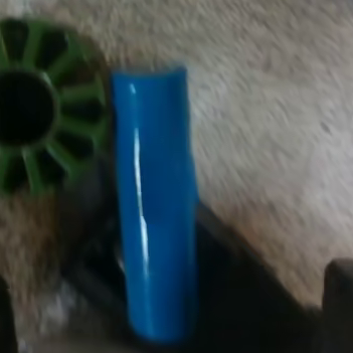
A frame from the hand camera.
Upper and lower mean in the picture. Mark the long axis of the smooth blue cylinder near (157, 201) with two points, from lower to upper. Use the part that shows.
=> (163, 343) and (151, 69)
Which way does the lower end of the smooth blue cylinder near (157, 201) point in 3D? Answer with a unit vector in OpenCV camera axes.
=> (0.03, 0.93, 0.36)
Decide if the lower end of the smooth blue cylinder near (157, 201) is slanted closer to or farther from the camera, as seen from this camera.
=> Farther
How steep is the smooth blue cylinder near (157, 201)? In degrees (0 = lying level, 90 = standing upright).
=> 10 deg
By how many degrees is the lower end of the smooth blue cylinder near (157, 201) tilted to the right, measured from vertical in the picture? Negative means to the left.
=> 2
